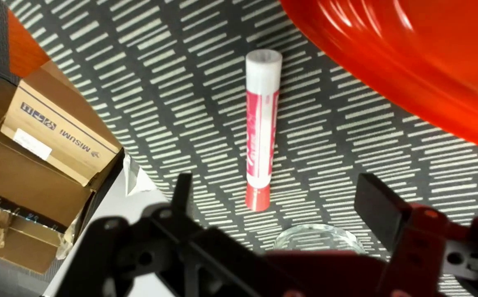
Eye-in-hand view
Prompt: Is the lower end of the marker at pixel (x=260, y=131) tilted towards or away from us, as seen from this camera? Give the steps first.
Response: Ends: lower (x=256, y=211); upper (x=264, y=49)
Axis, upper to lower (right, down, forward): [0.01, 0.75, 0.66]
Result: Away

